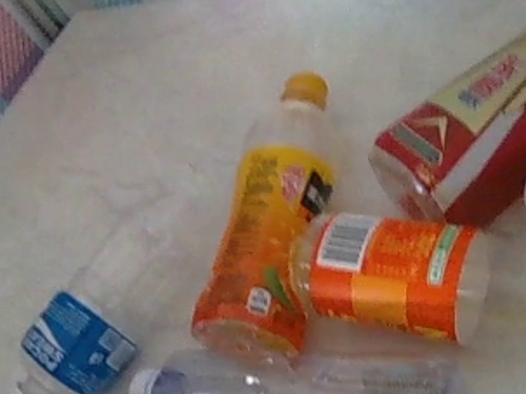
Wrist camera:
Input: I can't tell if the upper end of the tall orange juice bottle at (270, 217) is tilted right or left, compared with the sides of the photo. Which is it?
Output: Right
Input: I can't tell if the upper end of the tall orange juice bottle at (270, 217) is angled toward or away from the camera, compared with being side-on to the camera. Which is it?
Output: Away
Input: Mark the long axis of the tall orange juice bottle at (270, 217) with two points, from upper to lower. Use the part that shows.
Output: (317, 74) and (225, 354)
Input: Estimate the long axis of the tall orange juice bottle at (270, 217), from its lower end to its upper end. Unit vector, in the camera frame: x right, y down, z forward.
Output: (0.26, -0.76, 0.59)
